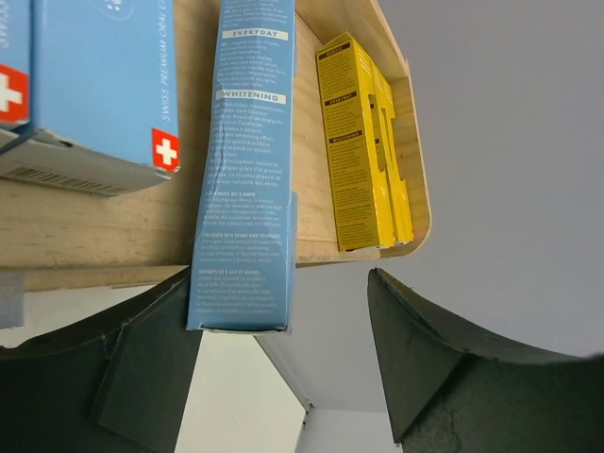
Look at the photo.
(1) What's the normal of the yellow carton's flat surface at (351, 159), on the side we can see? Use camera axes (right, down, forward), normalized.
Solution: [-0.50, -0.03, -0.87]
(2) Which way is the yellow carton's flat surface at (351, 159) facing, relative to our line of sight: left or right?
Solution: left
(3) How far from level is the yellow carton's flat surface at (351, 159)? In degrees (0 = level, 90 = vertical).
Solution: 88 deg
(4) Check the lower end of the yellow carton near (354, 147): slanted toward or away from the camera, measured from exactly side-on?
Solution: toward the camera
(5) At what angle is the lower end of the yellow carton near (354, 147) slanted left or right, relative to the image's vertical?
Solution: 8 deg right
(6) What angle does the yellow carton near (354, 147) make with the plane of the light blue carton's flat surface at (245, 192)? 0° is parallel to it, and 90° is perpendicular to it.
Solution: 10 deg
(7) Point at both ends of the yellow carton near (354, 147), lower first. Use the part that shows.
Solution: (368, 249) and (338, 34)
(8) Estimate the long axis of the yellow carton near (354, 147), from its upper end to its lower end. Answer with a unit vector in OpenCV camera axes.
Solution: [0.12, 0.99, -0.08]
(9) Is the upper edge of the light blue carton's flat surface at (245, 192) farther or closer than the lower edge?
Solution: farther
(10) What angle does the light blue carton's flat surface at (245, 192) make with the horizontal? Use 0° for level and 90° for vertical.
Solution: 48 deg
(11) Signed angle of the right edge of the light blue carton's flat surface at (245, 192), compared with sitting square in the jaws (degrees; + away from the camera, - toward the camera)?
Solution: 14
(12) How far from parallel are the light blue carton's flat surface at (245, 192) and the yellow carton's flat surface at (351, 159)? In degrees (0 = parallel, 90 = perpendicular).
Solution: 45 deg
